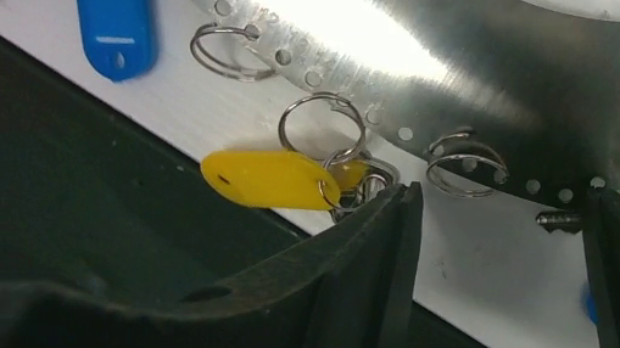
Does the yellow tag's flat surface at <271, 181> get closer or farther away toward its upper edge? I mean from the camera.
Closer
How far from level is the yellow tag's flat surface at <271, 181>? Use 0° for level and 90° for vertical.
17 degrees
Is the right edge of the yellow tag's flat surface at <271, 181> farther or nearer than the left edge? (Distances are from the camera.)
Nearer
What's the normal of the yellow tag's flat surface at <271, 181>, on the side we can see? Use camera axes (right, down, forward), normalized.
[-0.42, 0.58, -0.70]
